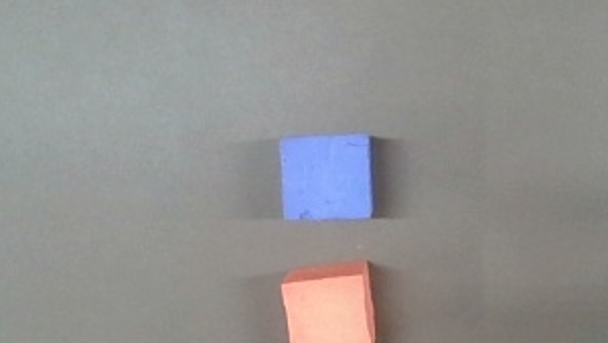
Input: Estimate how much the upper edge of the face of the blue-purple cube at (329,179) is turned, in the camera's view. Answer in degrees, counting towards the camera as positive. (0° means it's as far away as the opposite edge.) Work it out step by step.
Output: Normal (right, down, forward): x=-0.08, y=0.05, z=-1.00
Result: 4
